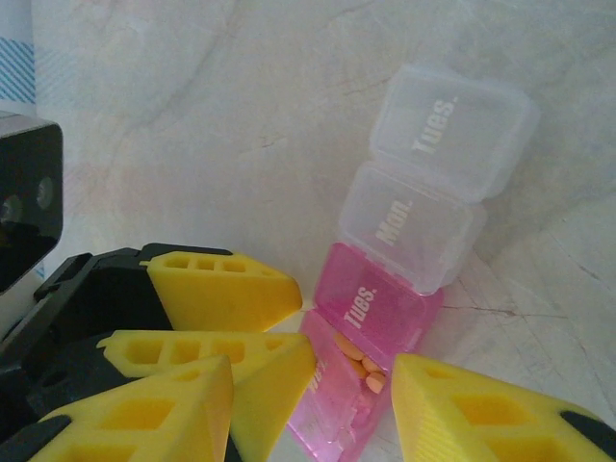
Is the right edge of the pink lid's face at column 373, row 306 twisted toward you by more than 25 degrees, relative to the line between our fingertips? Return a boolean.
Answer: True
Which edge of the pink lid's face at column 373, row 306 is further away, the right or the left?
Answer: Left
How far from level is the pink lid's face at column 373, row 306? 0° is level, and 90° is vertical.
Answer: 2 degrees
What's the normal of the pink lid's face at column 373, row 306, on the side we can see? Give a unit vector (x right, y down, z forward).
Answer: [-0.71, 0.03, -0.70]
